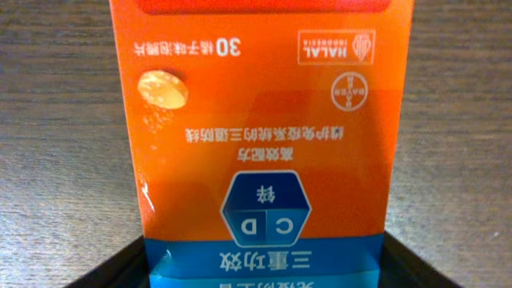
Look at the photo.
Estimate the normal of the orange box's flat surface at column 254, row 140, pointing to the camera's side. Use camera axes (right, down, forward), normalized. x=0.02, y=0.20, z=-0.98
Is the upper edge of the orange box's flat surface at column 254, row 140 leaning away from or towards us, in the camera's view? towards
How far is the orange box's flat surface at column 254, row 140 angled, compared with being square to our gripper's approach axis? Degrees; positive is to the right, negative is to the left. 1
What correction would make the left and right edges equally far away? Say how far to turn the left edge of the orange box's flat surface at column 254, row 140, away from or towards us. turn it away from us by 1 degree
